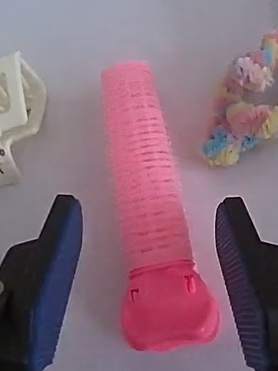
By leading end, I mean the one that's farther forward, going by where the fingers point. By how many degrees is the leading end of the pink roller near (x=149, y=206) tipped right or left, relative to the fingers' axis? 10 degrees left.
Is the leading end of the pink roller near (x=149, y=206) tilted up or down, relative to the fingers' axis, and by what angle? 36 degrees up.
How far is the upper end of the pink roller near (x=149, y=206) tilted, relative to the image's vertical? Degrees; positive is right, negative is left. -9
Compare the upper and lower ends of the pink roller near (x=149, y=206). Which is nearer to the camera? The lower end.
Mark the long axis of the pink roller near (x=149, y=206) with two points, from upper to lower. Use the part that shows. (x=126, y=61) and (x=173, y=350)
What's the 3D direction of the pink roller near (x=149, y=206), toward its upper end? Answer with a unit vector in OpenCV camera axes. x=-0.13, y=-0.89, z=0.44
